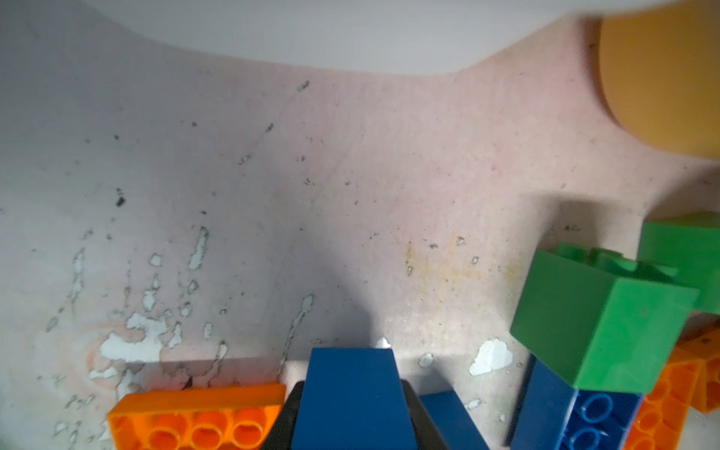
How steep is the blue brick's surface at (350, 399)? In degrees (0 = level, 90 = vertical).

86°.

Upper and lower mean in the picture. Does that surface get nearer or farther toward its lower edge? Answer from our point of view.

Nearer.

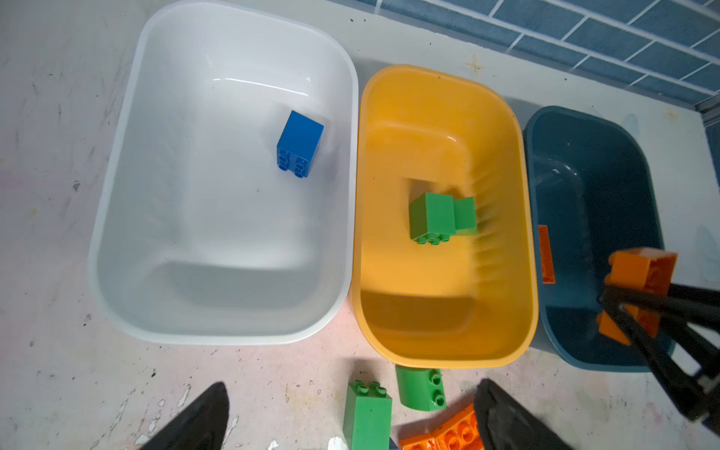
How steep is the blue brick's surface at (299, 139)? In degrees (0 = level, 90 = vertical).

1°.

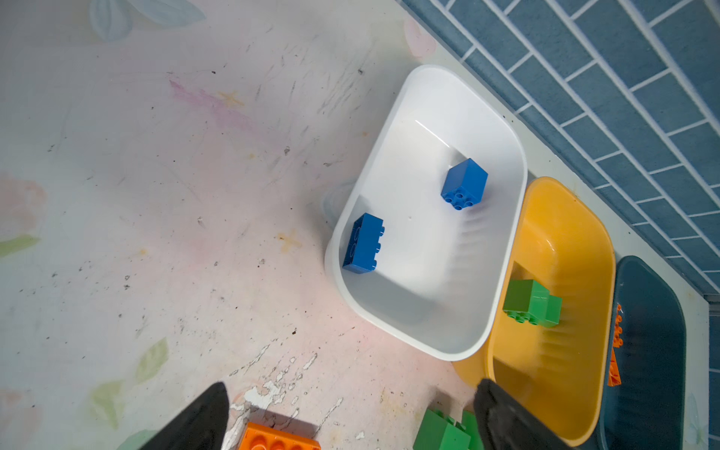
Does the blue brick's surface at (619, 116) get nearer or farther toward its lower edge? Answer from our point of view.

Farther.

